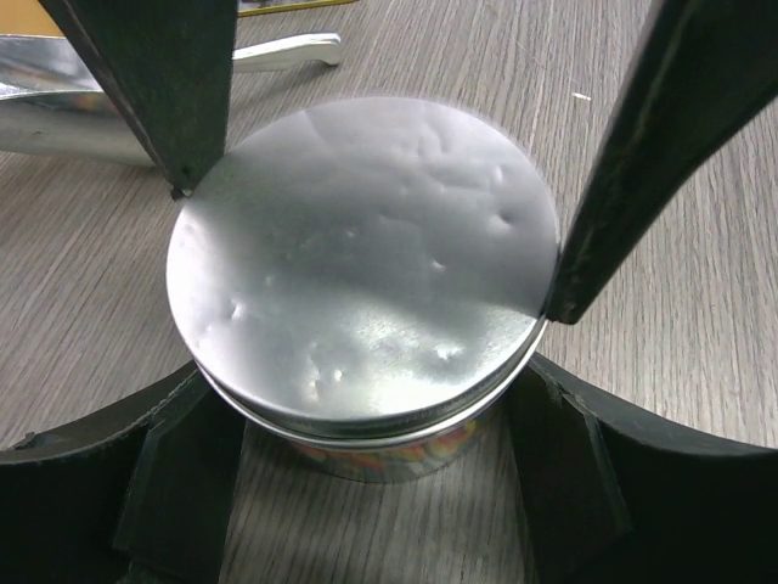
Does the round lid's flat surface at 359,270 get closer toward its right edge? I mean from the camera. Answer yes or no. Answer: yes
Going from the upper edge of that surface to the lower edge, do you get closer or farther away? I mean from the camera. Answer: closer
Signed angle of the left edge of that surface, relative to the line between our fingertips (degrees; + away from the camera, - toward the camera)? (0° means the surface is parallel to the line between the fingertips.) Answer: 5
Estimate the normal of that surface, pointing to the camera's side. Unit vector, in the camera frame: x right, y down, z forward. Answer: (-0.07, -0.49, -0.87)
